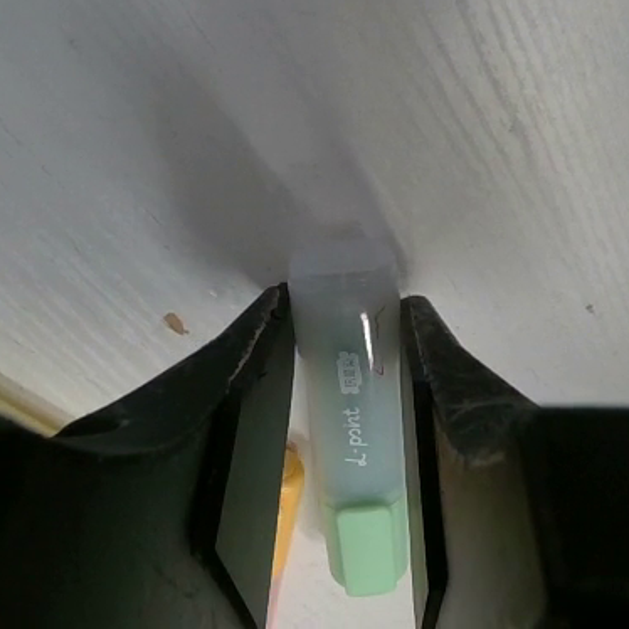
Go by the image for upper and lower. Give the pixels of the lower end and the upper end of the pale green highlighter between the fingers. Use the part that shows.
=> <370, 595> and <338, 241>
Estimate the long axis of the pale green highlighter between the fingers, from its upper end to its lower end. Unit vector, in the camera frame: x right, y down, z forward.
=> [0.10, 0.83, 0.55]
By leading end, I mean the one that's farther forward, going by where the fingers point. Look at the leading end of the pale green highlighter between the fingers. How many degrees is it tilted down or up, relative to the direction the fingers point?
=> 66 deg up
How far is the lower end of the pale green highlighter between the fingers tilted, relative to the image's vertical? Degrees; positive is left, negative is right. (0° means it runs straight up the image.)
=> -5
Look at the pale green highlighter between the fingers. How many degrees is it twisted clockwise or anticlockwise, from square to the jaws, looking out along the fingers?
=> 3 deg anticlockwise
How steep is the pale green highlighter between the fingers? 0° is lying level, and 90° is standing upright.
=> 6 deg
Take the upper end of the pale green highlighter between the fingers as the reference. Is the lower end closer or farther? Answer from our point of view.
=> farther
